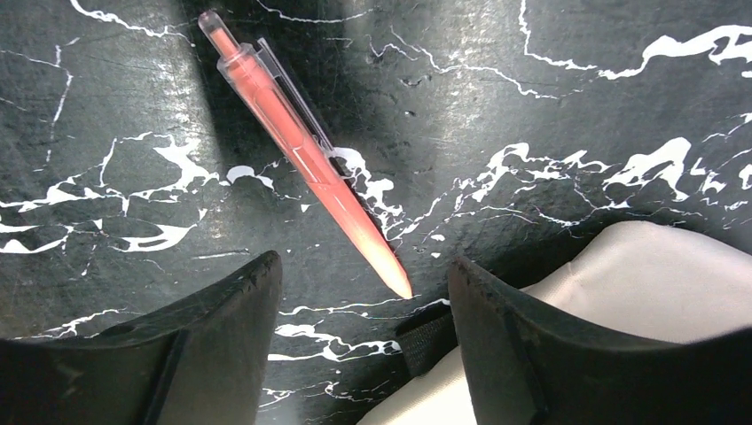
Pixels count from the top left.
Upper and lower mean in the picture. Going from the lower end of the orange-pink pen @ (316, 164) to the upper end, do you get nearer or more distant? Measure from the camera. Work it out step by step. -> Ends: upper (211, 8); lower (407, 299)
Axis, lower to upper (right, down, forward): x=-0.38, y=-0.64, z=-0.67
Result: Nearer
